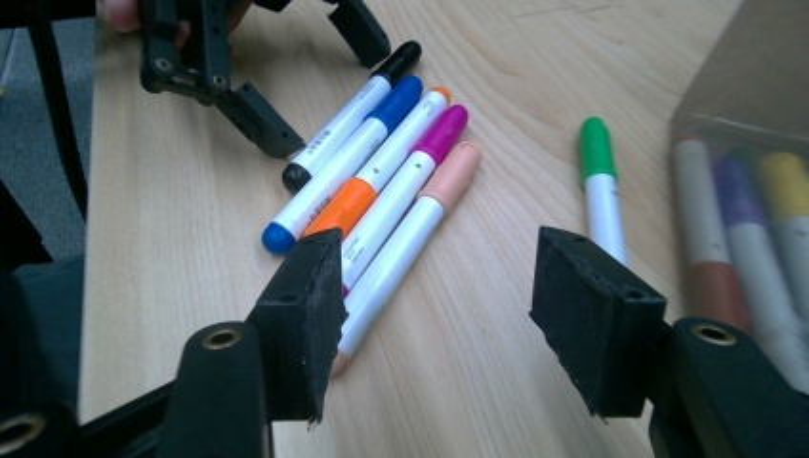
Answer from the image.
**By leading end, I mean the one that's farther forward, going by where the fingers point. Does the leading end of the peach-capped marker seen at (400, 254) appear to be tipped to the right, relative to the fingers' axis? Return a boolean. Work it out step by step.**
Ends: upper (473, 144); lower (324, 369)
Axis, lower to upper (right, down, forward): [0.49, -0.72, 0.50]
Fingers: [-0.01, -0.31, 0.95]
Result: true

